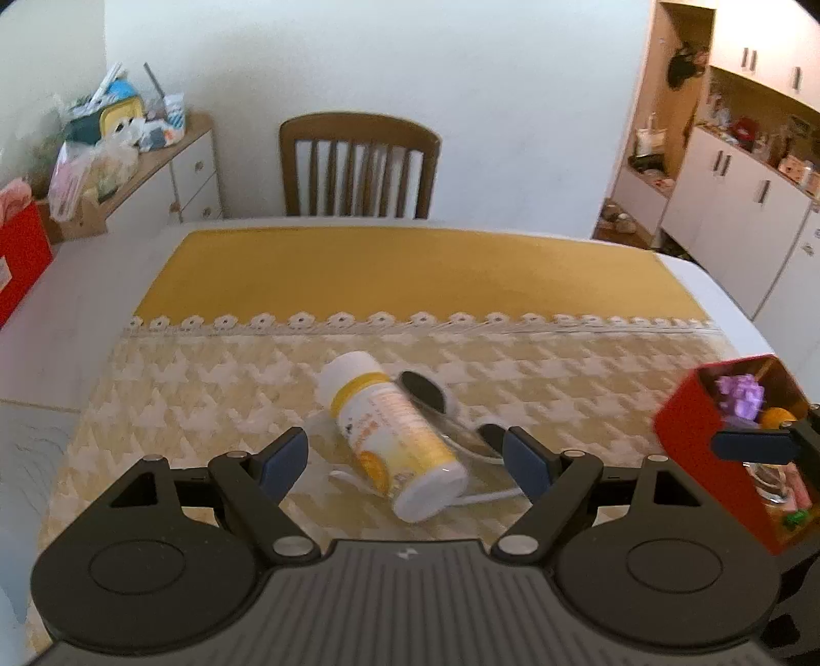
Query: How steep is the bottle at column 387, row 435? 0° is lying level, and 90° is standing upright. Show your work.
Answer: Ends: lower column 440, row 511; upper column 336, row 357
Axis, upper to lower (right, down, forward): (0.53, 0.60, -0.60)
Up: (0.09, -0.73, -0.68)
Result: 1 deg
